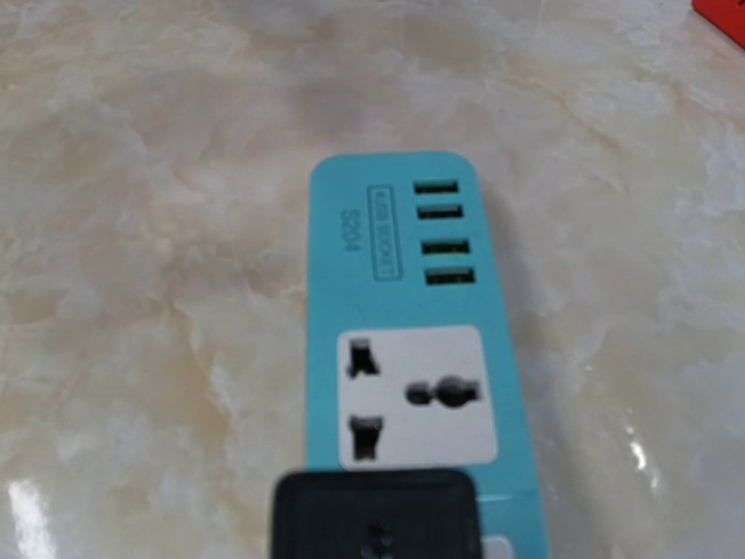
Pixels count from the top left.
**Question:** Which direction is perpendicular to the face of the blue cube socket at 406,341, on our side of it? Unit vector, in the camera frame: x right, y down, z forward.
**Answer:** [-0.03, -0.58, -0.82]

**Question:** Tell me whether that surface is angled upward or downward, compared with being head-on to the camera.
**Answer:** Up.

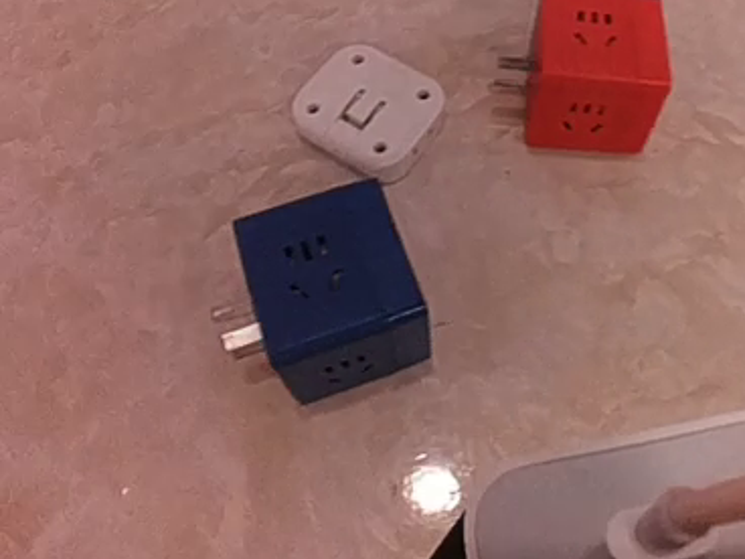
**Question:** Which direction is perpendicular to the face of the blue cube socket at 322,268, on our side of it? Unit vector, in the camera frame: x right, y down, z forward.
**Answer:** [-0.07, -0.38, -0.92]

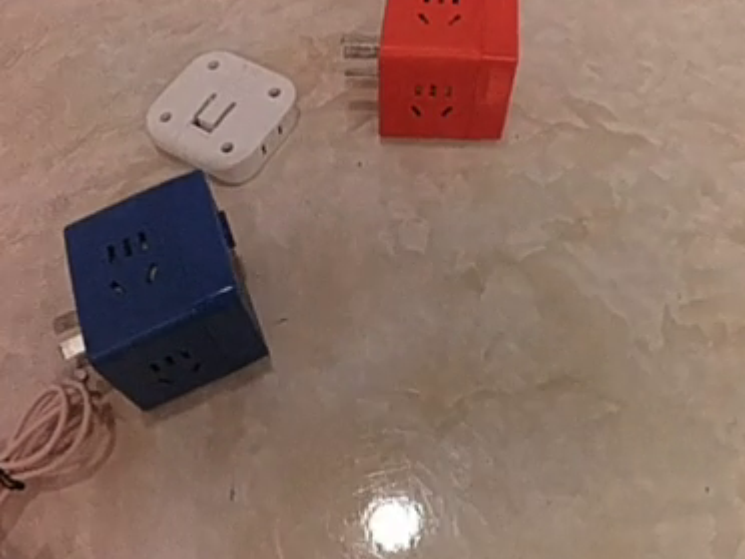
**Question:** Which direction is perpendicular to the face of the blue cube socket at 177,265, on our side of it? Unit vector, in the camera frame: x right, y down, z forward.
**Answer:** [-0.05, -0.43, -0.90]

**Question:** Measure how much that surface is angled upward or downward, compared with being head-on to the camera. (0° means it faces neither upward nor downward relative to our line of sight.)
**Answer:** Up by 28°.

